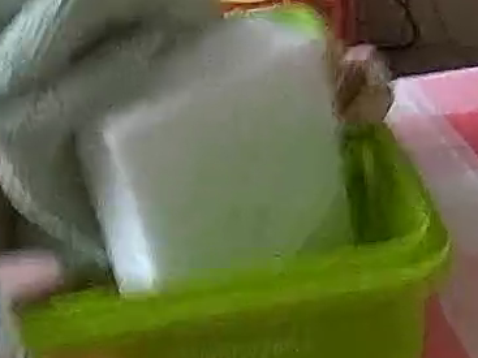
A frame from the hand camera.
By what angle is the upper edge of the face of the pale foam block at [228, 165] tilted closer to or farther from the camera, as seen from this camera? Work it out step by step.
Normal (right, down, forward): (0.54, 0.21, -0.81)
Result: 13° closer

